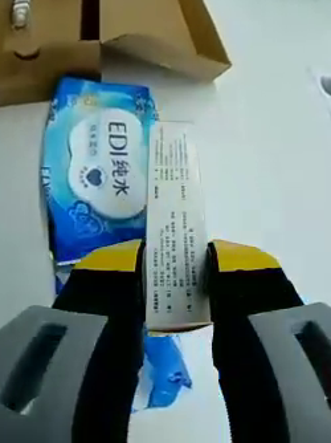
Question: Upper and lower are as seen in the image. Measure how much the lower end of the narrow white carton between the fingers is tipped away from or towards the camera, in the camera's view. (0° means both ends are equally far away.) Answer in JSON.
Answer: {"direction": "towards", "degrees": 27}

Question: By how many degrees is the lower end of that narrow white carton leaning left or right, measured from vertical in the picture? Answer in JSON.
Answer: {"direction": "right", "degrees": 1}

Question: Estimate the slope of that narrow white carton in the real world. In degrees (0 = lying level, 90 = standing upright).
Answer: 13 degrees

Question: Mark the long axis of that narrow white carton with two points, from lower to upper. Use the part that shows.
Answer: column 175, row 332 and column 173, row 123

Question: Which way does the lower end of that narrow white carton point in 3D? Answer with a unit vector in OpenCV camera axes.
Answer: [-0.01, 0.91, -0.41]

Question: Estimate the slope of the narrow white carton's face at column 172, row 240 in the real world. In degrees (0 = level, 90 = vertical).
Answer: 14 degrees

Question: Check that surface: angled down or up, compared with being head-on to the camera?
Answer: Up

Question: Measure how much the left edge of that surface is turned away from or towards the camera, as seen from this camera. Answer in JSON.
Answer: {"direction": "towards", "degrees": 3}

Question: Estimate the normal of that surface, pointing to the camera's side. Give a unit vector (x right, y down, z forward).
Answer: [0.02, -0.41, -0.91]

